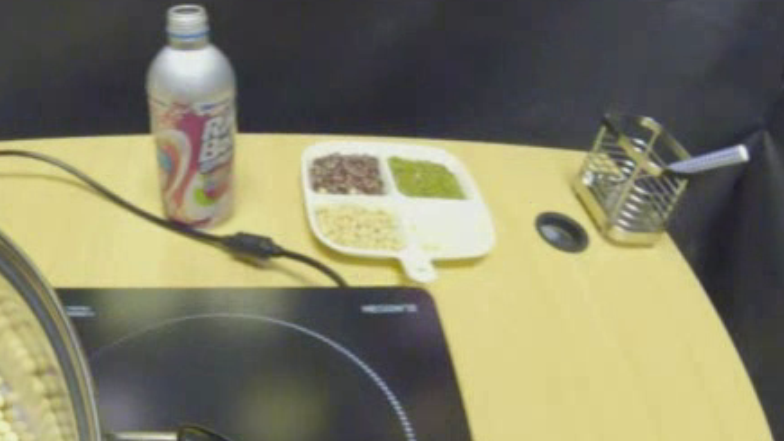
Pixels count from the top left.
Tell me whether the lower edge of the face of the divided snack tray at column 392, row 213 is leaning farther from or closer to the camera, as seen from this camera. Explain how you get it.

Normal (right, down, forward): [0.14, -0.74, -0.65]
Result: closer to the camera

